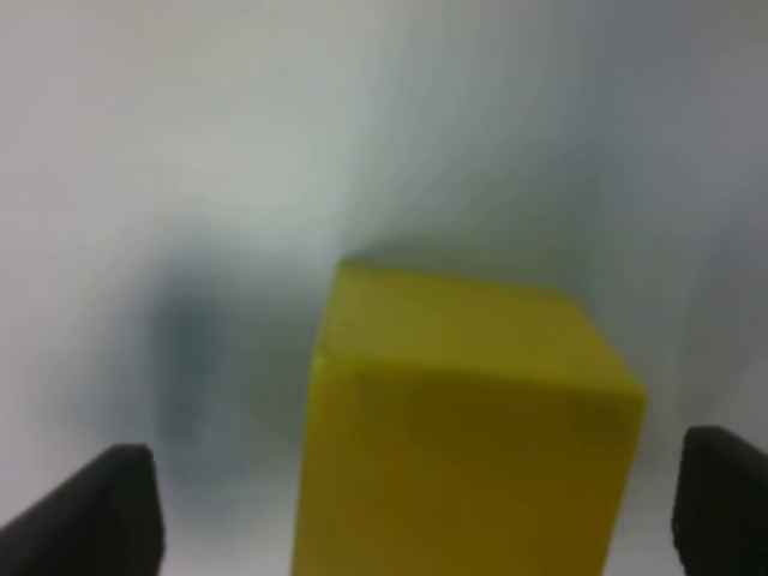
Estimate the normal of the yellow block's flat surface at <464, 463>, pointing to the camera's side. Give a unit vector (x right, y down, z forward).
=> [0.05, 0.28, -0.96]
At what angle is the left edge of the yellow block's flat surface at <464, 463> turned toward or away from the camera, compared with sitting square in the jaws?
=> 1 degree toward the camera
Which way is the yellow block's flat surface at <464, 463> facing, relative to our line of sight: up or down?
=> Down
